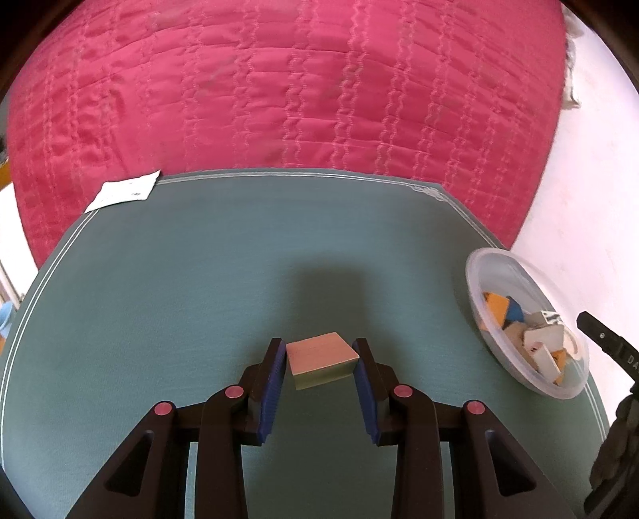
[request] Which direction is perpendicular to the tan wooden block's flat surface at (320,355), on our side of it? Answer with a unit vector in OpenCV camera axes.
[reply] [-0.15, -0.96, -0.23]
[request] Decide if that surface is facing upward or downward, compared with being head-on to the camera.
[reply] up
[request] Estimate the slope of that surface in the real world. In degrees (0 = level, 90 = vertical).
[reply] 30°
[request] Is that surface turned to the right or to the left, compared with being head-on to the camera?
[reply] left
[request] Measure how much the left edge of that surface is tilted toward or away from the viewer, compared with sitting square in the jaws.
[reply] away by 9°
